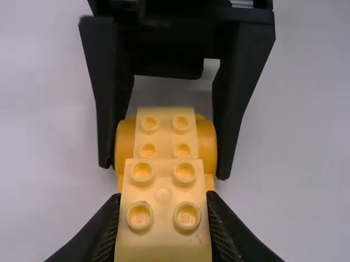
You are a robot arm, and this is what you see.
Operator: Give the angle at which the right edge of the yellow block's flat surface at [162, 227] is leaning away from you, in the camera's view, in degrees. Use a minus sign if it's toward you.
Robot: -2
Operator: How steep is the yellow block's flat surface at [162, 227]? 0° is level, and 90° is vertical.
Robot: 1 degree
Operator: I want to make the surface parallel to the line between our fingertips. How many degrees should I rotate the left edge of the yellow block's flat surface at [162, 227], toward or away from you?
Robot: Turn it 1 degree toward me
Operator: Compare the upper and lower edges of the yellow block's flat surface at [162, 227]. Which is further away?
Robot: Upper
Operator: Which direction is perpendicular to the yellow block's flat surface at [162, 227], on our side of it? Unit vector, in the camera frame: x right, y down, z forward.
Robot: x=0.00, y=-0.56, z=-0.83
